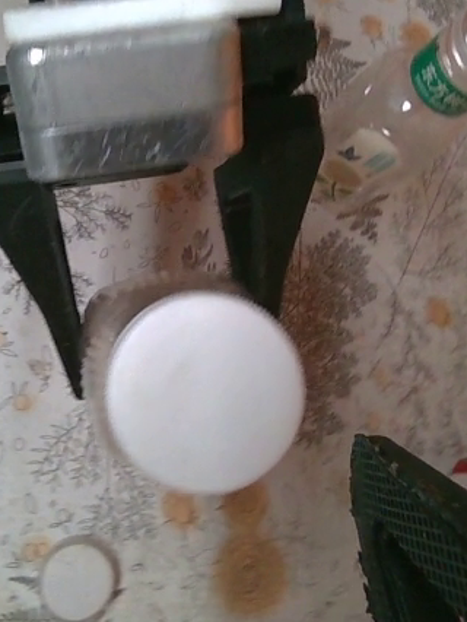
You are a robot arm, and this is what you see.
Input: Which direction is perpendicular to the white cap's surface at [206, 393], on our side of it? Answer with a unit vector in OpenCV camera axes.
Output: (0.21, 0.07, -0.98)
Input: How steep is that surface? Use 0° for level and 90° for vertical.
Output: 16 deg.
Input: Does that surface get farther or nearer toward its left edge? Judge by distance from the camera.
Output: Nearer.
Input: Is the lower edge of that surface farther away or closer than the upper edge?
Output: Farther away.
